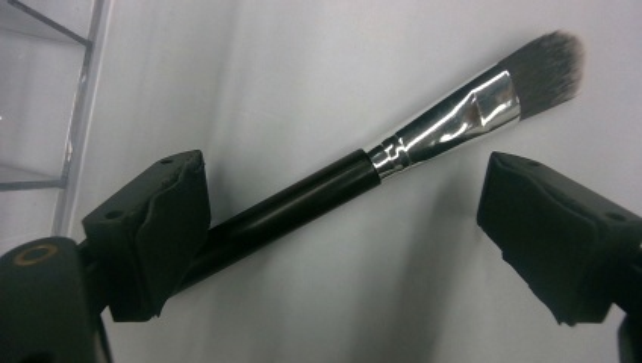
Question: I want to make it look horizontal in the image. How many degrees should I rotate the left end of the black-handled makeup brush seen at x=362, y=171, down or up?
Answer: turn it 28 deg up

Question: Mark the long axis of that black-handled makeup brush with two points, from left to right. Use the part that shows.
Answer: x=172, y=272 and x=585, y=52

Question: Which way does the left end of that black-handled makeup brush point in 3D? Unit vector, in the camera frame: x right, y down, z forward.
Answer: x=-0.88, y=0.47, z=0.00

